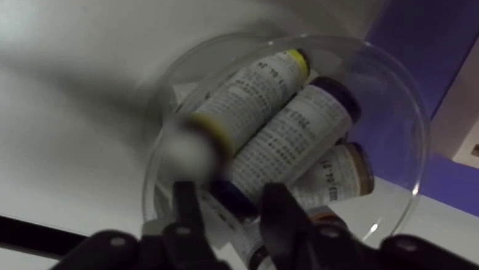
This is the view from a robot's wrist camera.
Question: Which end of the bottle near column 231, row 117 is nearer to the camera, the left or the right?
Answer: the left end

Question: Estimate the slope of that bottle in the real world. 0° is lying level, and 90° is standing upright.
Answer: 21 deg

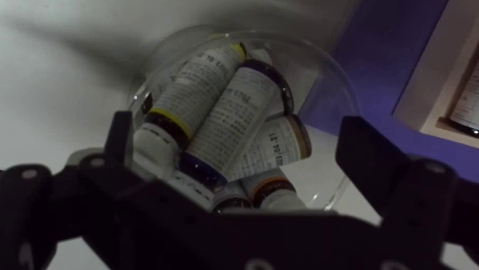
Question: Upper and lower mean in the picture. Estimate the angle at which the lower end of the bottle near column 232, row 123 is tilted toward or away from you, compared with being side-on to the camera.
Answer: toward me by 16 deg

